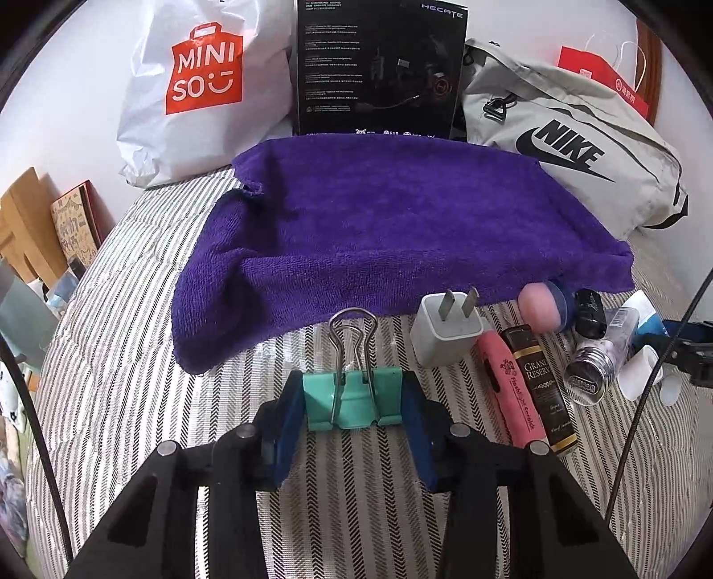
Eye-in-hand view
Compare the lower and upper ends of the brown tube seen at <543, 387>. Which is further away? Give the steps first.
Ends: upper <513, 324>; lower <566, 451>
Axis, lower to upper (right, down, forward): (-0.18, -0.73, 0.66)
Result: The upper end.
